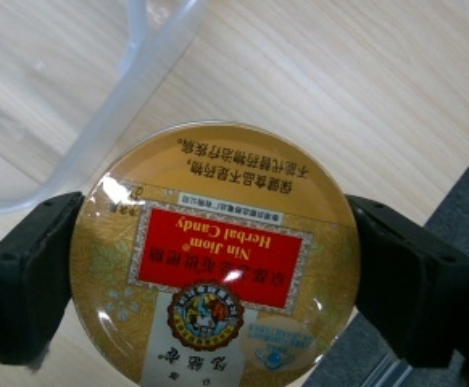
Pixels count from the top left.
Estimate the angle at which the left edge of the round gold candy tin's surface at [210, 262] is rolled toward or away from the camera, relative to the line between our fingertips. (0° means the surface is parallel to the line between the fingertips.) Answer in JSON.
{"direction": "none", "degrees": 0}
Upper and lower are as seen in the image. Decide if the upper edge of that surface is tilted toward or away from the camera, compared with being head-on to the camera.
toward
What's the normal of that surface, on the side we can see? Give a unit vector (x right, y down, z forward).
(0.16, 0.12, -0.98)
